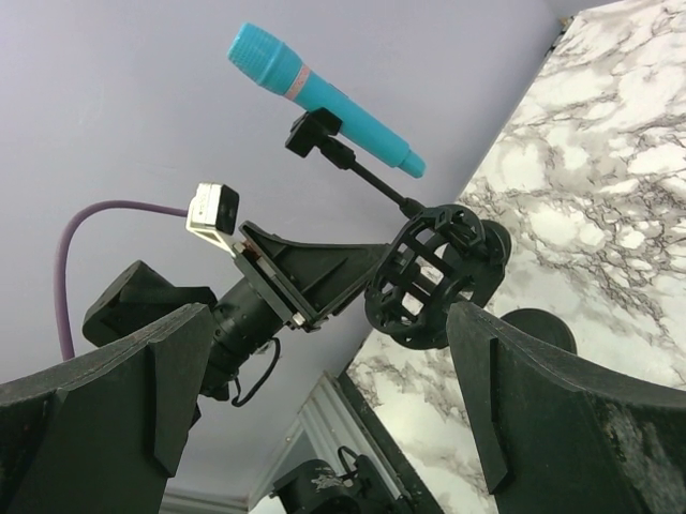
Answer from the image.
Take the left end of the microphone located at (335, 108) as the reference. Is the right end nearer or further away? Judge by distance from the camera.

further away

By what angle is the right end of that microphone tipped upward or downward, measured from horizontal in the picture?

36 degrees down

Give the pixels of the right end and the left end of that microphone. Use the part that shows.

(424, 172) and (236, 36)

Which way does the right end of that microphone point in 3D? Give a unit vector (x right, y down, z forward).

(0.79, 0.43, 0.44)

